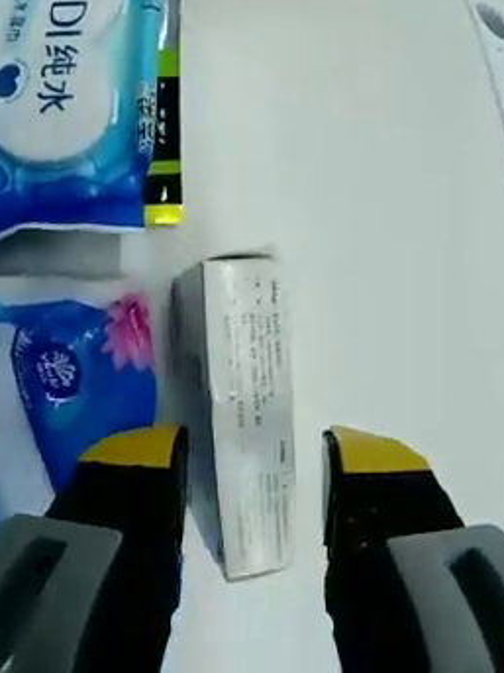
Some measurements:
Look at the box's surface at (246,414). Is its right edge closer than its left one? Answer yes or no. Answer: no
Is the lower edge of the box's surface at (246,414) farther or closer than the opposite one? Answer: farther
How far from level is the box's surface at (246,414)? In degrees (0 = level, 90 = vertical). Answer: 5°
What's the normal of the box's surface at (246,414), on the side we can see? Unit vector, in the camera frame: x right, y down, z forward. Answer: x=0.36, y=0.09, z=-0.93
